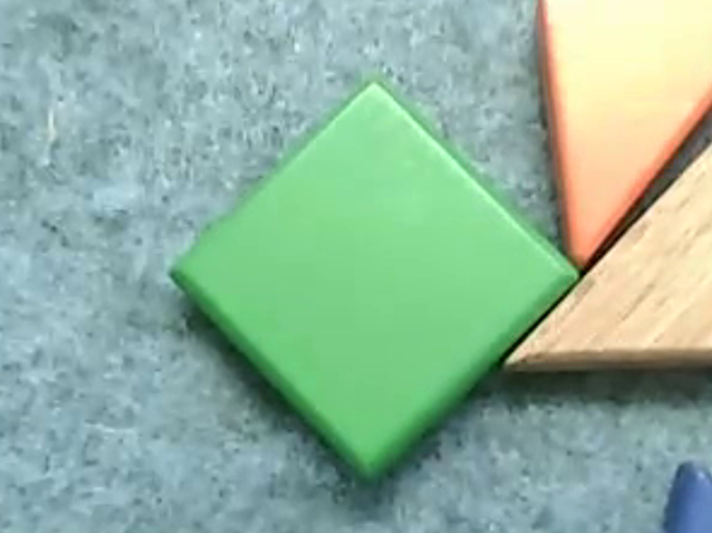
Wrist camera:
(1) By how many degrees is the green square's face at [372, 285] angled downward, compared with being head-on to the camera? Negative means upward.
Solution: -14
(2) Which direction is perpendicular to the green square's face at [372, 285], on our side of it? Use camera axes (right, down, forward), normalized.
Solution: [-0.07, -0.26, -0.96]
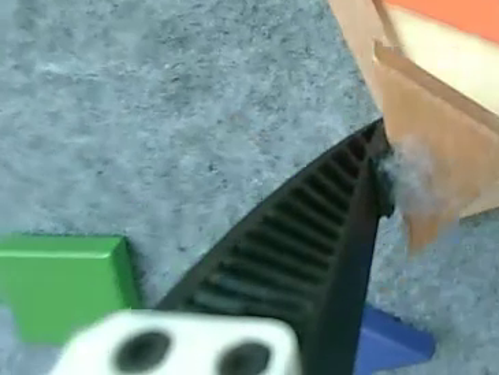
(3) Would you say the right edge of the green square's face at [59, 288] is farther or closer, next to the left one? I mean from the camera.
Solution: Closer
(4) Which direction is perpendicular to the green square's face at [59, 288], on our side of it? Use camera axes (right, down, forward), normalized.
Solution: [-0.29, 0.53, -0.80]
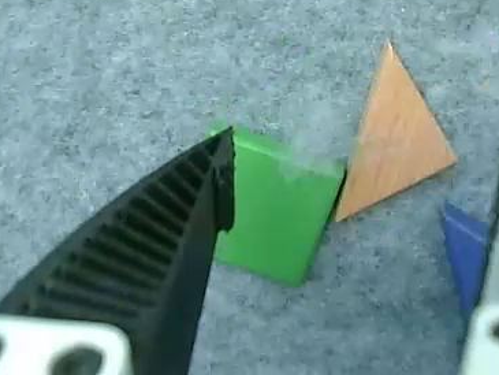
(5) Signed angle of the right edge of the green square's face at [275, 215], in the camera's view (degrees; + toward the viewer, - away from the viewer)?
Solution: 5
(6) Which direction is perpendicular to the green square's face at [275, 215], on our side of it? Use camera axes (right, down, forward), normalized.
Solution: [-0.12, 0.45, -0.88]
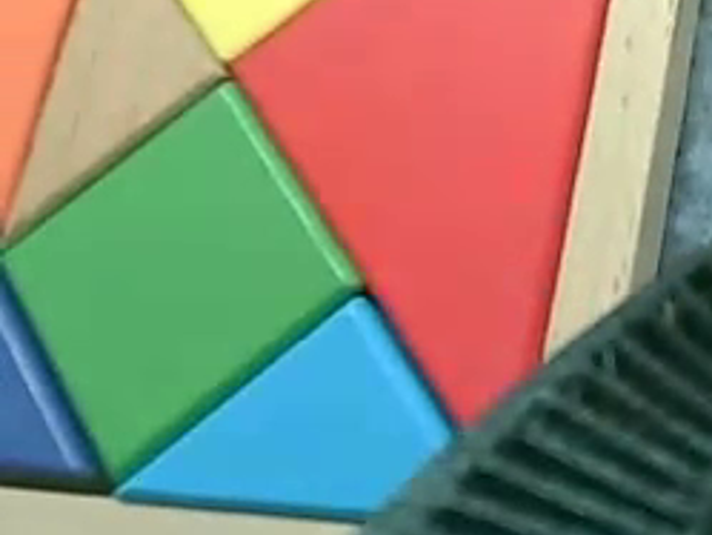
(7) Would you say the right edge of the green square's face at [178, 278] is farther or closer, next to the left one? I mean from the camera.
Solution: Closer
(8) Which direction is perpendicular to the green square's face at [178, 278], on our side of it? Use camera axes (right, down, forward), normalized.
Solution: [-0.50, -0.18, -0.85]
